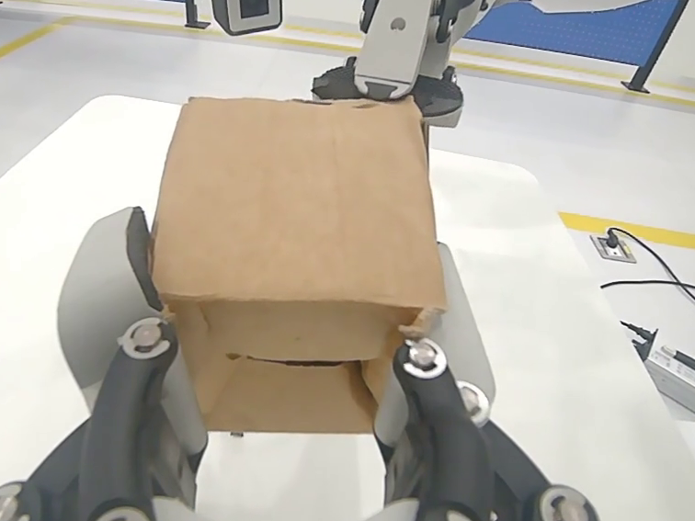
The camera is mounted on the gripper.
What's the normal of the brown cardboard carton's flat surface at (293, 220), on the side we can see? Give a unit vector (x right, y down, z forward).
[0.18, -0.59, -0.79]
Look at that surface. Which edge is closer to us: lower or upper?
Lower.
